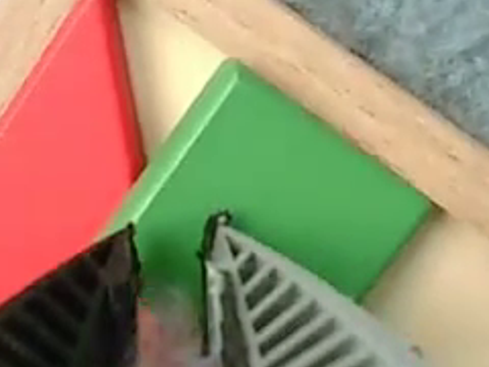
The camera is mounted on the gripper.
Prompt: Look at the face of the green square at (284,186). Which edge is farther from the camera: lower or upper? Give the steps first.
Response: Normal (right, down, forward): (-0.02, 0.29, -0.96)
Result: lower

